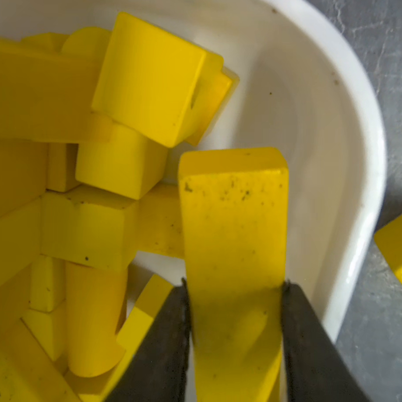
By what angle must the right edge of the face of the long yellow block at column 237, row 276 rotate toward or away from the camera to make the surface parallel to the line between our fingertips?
Turn it 1° toward the camera
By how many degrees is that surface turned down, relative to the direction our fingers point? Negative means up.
-11
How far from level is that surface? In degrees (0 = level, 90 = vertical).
11°
